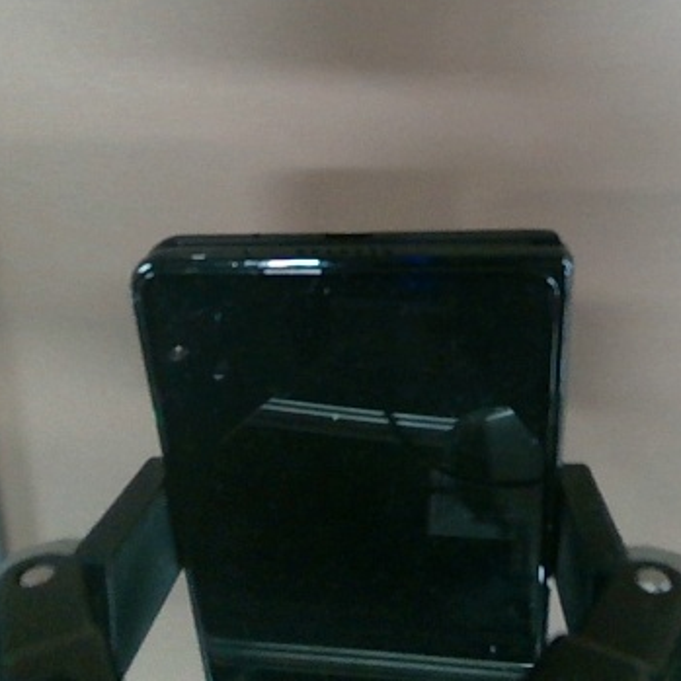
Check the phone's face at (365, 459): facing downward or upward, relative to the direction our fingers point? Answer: Downward.
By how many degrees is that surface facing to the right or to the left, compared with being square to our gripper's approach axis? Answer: To the left by 3°.
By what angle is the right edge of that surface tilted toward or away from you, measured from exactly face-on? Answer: Toward me by 7°.
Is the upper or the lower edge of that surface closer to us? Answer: The upper edge.
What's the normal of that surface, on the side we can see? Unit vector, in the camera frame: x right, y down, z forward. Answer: (-0.13, 0.49, -0.86)
